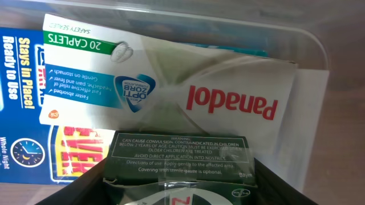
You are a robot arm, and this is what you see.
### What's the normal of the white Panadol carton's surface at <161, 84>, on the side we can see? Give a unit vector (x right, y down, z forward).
x=0.04, y=0.18, z=-0.98

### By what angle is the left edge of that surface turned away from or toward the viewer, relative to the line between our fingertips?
toward by 2°

